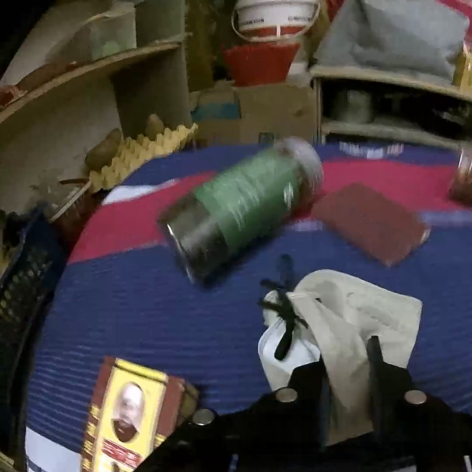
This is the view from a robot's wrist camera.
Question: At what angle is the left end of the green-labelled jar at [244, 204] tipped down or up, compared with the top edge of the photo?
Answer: 35° down

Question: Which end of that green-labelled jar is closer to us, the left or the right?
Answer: left

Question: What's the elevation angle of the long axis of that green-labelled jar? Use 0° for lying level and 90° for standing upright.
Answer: 1°

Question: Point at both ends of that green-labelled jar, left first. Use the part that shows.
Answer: [175, 259] and [319, 157]

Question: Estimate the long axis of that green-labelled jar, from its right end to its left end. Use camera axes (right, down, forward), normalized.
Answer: (-0.73, 0.57, -0.37)

